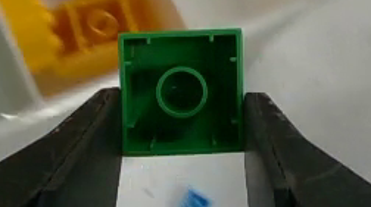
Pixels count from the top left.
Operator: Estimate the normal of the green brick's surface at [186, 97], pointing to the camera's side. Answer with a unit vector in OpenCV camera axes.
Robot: x=0.00, y=-0.03, z=-1.00
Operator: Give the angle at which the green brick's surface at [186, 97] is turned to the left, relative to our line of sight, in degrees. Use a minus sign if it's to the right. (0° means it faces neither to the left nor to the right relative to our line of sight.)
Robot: 0
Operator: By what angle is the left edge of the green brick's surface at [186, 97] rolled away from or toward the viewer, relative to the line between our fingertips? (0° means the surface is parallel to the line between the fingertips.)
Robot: 3 degrees toward
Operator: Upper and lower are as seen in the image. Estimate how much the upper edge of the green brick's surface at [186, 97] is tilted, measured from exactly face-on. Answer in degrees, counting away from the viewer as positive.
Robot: 2
